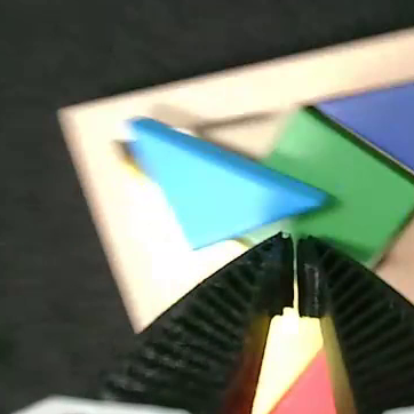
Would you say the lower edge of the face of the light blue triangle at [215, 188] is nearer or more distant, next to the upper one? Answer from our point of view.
more distant
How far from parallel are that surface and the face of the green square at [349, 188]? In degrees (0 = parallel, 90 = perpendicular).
1 degree
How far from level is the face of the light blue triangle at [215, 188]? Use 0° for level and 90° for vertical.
1 degree
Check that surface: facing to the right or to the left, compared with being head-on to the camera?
left
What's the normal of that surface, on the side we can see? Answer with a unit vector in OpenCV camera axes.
x=-0.38, y=0.37, z=-0.85
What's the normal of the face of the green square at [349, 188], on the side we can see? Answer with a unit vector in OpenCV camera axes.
x=-0.39, y=0.38, z=-0.84
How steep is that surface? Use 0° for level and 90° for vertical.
2 degrees
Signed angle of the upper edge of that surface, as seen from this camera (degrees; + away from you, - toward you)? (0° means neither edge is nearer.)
-20
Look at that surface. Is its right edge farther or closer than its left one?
closer
